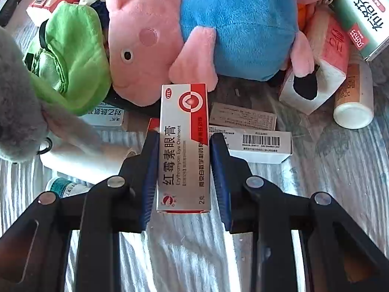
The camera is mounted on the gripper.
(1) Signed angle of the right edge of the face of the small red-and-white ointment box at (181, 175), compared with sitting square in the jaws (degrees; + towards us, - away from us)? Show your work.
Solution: Normal (right, down, forward): x=-0.02, y=-0.17, z=-0.99
Line between the fingertips: x=1.00, y=-0.01, z=0.05
Result: 4
